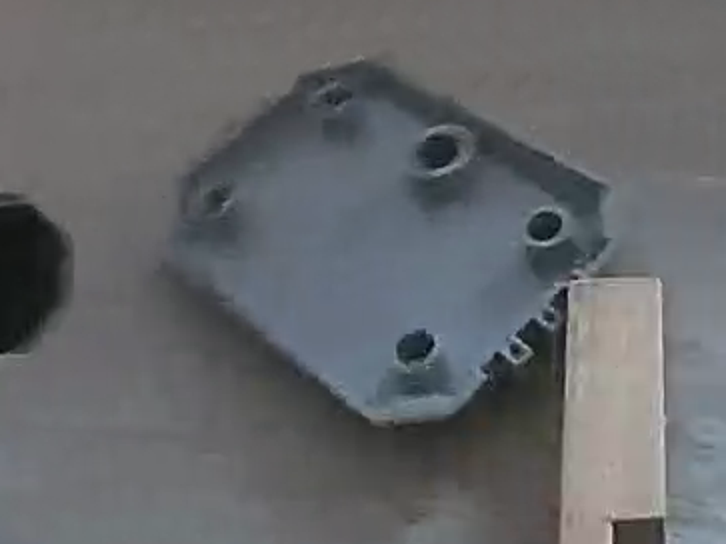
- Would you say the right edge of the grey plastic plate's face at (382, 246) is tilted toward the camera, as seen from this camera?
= Yes.
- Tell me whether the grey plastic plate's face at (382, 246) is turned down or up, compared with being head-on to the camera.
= Up.
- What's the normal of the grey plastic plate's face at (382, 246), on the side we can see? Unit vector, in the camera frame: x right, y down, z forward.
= (-0.32, -0.57, -0.76)
